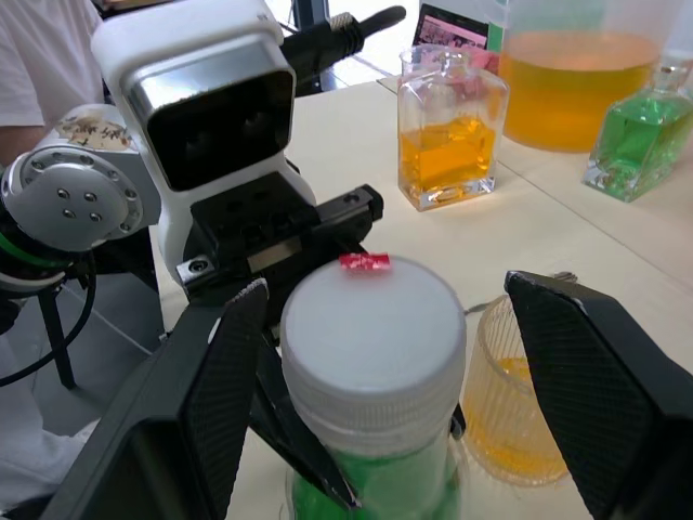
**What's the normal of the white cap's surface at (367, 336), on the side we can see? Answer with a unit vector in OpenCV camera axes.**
[-0.04, -0.72, -0.69]

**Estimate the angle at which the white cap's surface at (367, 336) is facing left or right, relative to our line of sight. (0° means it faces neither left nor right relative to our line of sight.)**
0 degrees

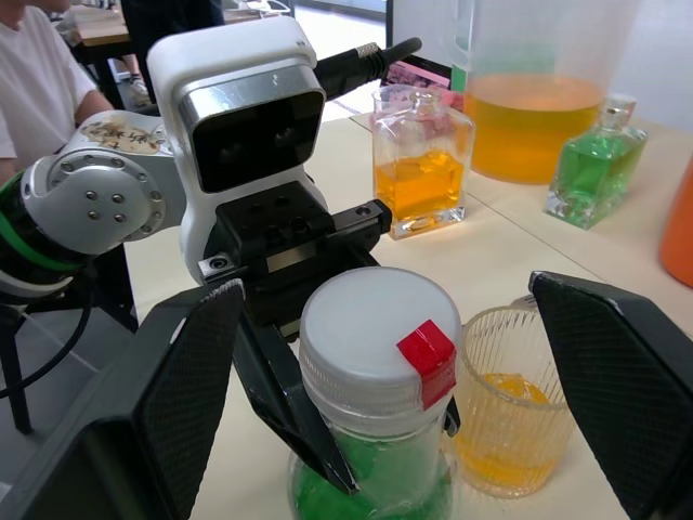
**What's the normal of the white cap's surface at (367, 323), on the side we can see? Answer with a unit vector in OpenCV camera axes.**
[-0.06, -0.78, -0.62]

